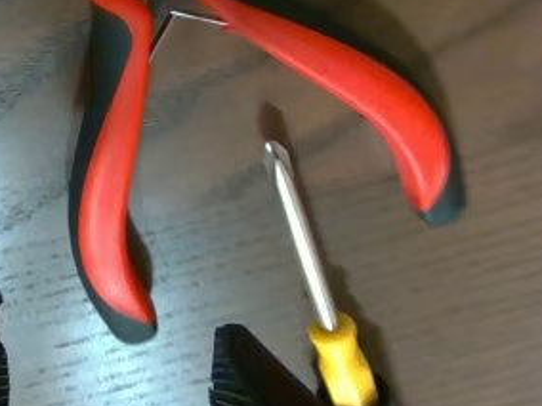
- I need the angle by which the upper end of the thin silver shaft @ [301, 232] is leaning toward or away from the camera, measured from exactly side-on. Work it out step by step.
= Ends: upper [271, 140]; lower [332, 330]
Axis, lower to upper (right, down, forward): x=-0.27, y=-0.87, z=-0.41
Result: toward by 28°
